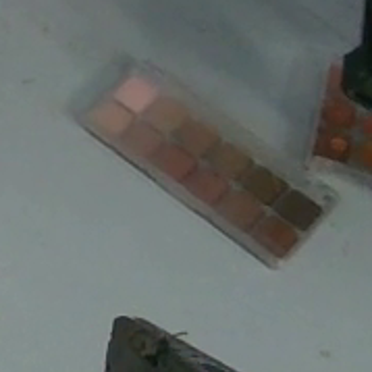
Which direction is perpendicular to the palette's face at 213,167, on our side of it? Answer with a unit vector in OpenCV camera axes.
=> (0.23, -0.46, -0.86)
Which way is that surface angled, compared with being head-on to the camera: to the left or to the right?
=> To the right.
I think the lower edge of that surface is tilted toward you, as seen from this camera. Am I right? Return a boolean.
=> True
